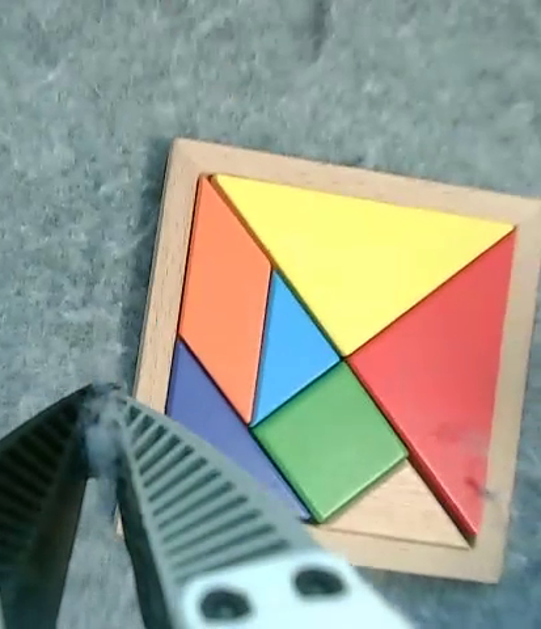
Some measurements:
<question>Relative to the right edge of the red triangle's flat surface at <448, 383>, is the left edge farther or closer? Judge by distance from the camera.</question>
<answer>closer</answer>
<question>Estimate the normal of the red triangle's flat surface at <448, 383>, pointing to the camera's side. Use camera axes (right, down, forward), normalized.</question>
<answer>x=0.33, y=-0.05, z=-0.94</answer>
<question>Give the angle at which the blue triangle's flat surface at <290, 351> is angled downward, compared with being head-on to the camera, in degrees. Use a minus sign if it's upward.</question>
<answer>0</answer>
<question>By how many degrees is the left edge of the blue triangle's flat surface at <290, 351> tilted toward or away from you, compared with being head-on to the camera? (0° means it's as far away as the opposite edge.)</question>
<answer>toward by 19°</answer>
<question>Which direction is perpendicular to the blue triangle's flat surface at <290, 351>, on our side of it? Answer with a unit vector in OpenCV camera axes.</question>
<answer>x=0.30, y=-0.06, z=-0.95</answer>
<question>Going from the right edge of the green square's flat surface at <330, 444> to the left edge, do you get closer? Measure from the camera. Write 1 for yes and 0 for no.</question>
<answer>1</answer>
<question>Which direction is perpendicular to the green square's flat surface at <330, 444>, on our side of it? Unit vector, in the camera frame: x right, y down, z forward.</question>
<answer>x=0.30, y=-0.04, z=-0.95</answer>
